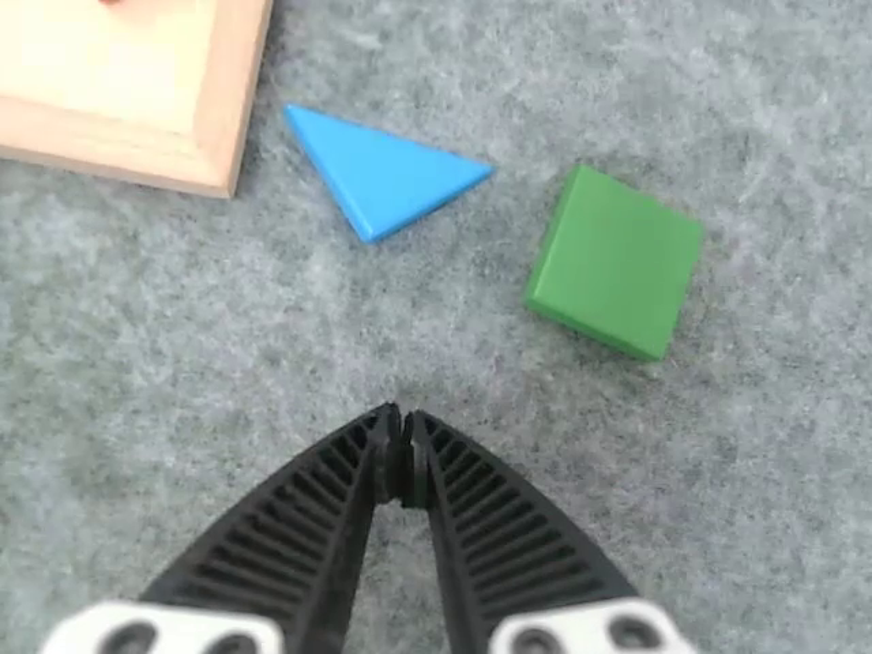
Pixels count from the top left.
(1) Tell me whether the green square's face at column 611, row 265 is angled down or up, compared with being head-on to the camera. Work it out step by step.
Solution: Normal (right, down, forward): [0.19, -0.11, -0.98]
Result: up
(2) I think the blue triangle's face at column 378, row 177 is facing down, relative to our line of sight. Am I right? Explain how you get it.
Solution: Normal (right, down, forward): [0.20, -0.13, -0.97]
Result: no
